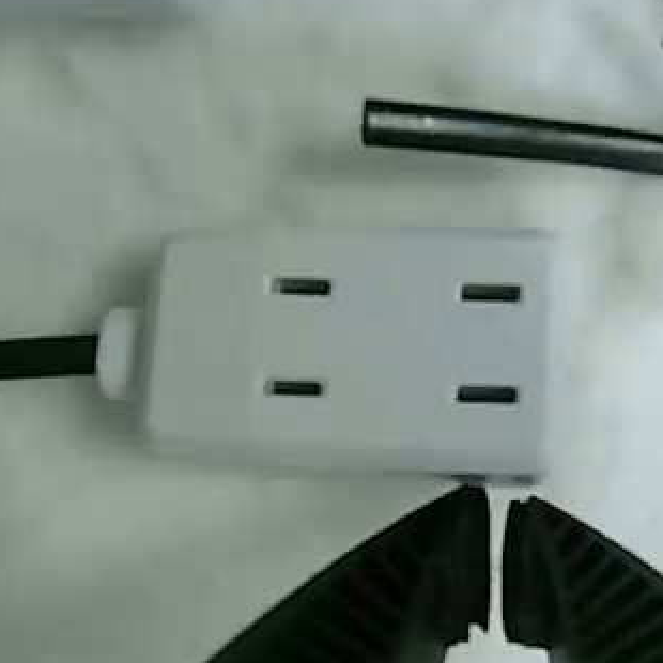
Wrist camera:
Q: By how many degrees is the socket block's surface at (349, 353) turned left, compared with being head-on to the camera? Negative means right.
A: 12
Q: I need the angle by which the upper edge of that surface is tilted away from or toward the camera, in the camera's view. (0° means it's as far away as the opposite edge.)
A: 1° away from the camera
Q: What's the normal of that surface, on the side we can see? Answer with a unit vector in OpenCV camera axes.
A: x=-0.23, y=-0.04, z=-0.97
